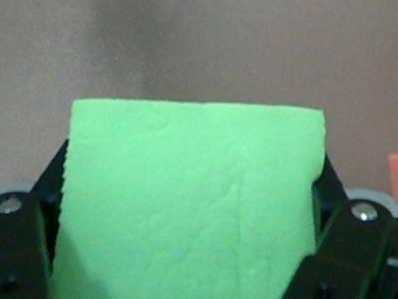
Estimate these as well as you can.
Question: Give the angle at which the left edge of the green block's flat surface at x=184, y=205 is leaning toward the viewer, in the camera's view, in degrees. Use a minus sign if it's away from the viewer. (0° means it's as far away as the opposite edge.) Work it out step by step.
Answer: Normal (right, down, forward): (0.02, -0.11, -0.99)
Result: 0

